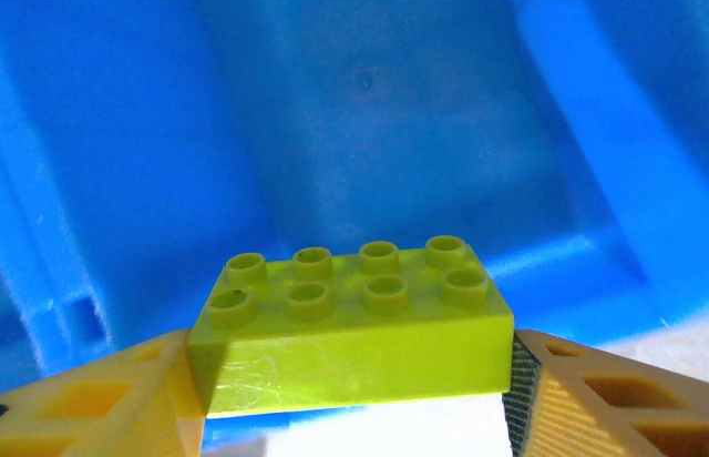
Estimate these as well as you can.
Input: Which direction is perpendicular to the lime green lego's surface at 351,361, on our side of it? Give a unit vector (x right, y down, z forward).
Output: (0.03, 0.32, -0.95)
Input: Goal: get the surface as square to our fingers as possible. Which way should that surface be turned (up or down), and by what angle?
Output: Turn it down by 12 degrees
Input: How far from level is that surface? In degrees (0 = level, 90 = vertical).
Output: 15 degrees
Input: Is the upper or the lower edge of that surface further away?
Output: The lower edge
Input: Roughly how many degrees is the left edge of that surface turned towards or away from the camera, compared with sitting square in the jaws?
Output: Towards the camera by 2 degrees
